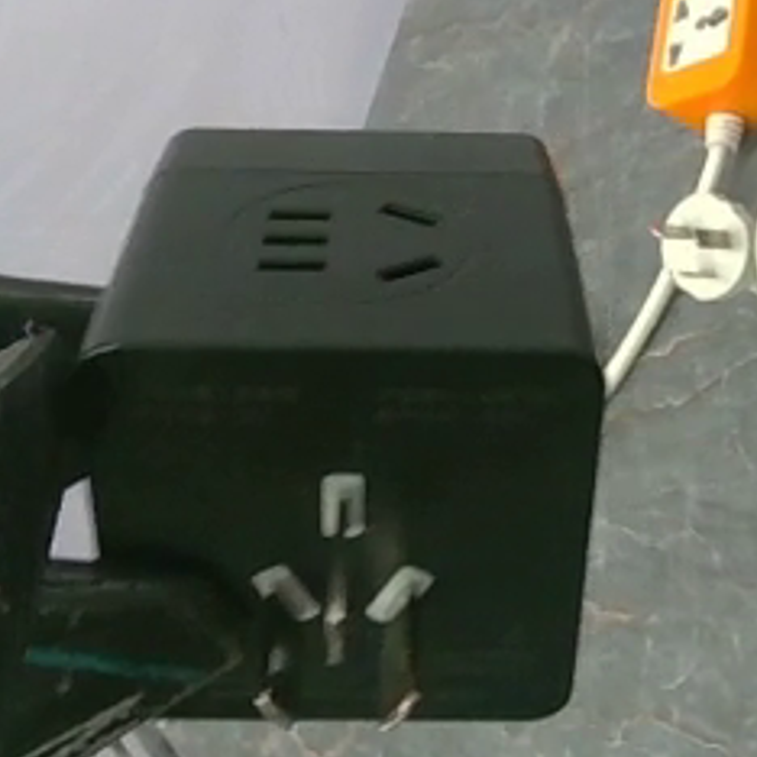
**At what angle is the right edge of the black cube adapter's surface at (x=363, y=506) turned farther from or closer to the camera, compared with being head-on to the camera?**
3 degrees closer.

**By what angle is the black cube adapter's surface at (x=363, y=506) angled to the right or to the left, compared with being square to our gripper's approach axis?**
1 degree right.

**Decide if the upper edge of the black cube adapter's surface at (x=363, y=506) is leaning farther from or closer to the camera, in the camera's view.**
Closer.

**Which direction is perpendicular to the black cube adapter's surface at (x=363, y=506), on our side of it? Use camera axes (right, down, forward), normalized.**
x=-0.03, y=0.56, z=-0.83

